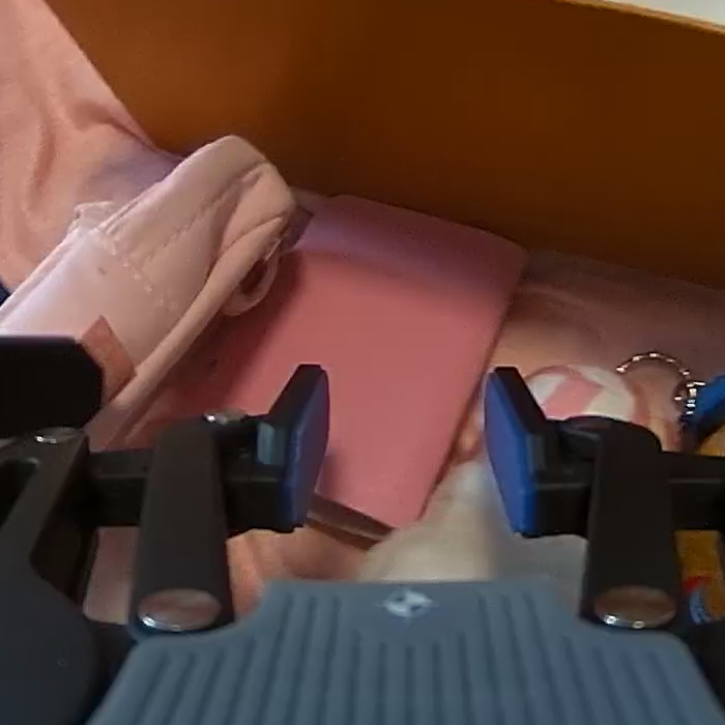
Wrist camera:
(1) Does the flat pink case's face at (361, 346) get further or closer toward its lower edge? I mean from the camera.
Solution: closer
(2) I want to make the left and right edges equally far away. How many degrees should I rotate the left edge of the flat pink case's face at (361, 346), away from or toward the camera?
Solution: turn it 10° toward the camera
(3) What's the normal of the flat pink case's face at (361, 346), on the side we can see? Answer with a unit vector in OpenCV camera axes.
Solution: x=-0.17, y=-0.32, z=-0.93
